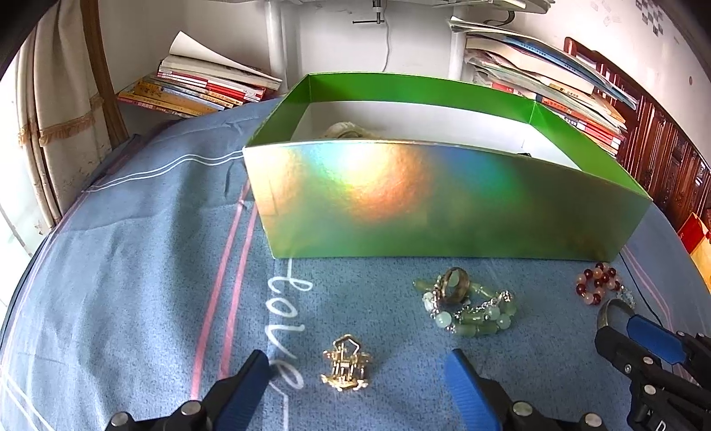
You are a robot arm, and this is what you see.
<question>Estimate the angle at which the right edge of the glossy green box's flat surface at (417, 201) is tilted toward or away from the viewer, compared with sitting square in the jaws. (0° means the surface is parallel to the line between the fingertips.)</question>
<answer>1° away</answer>
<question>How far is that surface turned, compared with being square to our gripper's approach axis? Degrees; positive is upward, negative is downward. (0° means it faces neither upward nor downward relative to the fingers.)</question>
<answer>-38</answer>
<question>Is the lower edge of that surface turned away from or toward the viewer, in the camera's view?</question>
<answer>away</answer>
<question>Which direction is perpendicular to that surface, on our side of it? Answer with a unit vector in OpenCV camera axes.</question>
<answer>[0.01, 0.63, -0.77]</answer>
